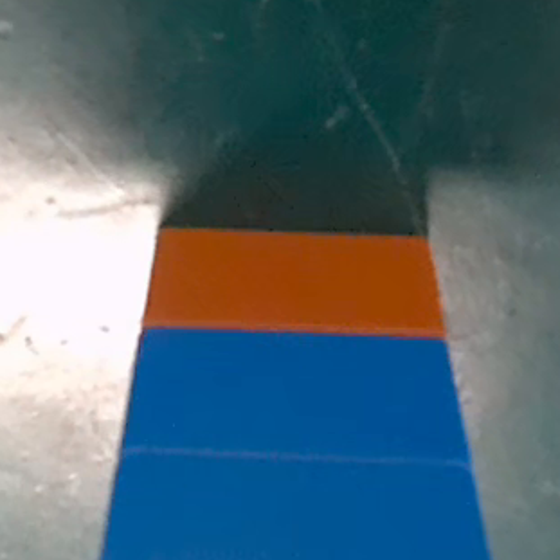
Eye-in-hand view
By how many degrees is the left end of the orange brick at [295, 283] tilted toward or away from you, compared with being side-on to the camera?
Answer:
Toward me by 2°
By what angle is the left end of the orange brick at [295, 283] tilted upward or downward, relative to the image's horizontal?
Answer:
Upward by 3°
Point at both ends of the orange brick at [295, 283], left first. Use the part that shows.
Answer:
[147, 276] and [445, 290]
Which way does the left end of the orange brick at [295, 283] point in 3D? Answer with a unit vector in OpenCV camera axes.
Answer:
[-1.00, -0.04, -0.03]
